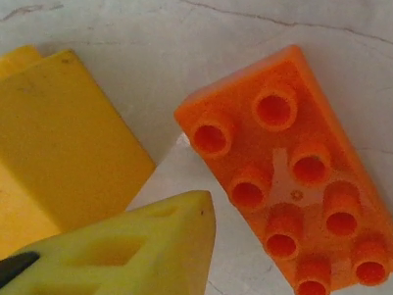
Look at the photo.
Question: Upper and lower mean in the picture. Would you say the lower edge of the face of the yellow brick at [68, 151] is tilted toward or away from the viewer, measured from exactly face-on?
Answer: Toward the viewer

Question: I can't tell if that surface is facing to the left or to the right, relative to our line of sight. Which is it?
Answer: To the right

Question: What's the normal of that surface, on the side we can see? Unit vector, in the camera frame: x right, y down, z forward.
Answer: x=0.79, y=-0.31, z=-0.52

